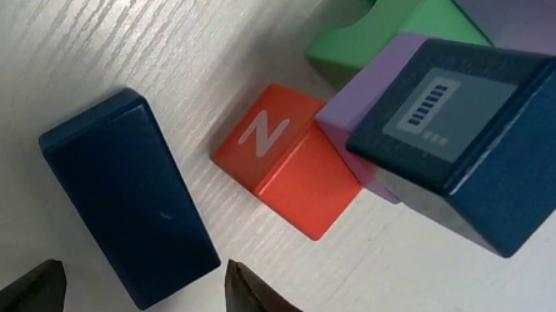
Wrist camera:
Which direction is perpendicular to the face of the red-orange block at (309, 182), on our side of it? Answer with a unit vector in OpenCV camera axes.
[0.49, 0.32, -0.81]
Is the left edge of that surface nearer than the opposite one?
Yes
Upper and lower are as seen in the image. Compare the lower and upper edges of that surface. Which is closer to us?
Upper
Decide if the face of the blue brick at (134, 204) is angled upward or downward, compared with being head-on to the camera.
Down
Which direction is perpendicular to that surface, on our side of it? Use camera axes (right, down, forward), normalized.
[0.50, 0.28, -0.82]
